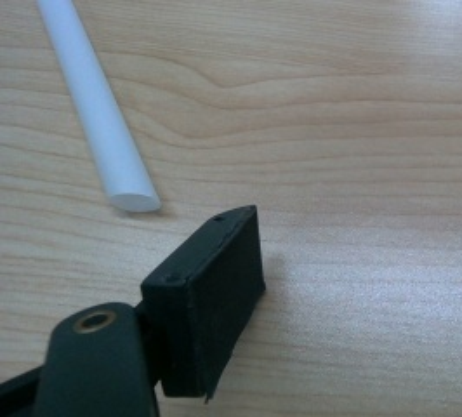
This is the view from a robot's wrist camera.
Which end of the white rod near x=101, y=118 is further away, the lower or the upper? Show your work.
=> Ends: lower x=140, y=215; upper x=53, y=0
Axis, upper to lower (right, down, forward): (0.37, 0.73, -0.57)
Result: the upper end
